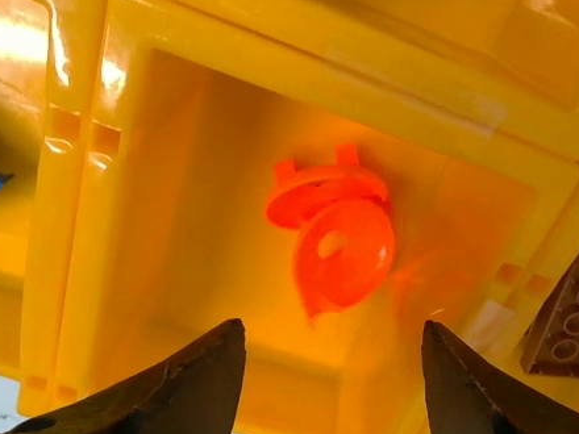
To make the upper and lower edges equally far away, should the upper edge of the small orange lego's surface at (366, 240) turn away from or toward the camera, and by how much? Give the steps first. Normal (right, down, forward): (-0.05, 0.34, -0.94)
Result: turn it 22 deg away from the camera
